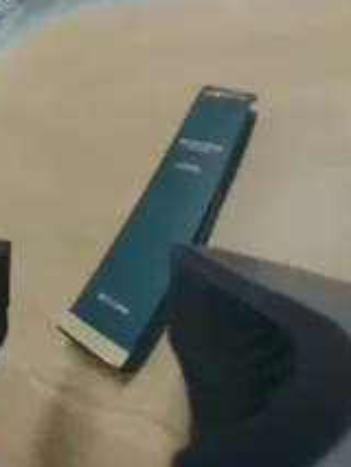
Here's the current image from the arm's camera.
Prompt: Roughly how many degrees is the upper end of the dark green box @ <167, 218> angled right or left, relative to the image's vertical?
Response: right by 28 deg

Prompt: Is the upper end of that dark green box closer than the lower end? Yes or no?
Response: no

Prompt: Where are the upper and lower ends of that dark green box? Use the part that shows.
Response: <231, 86> and <87, 351>

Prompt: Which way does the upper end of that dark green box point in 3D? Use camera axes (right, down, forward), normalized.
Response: x=0.45, y=-0.86, z=0.25

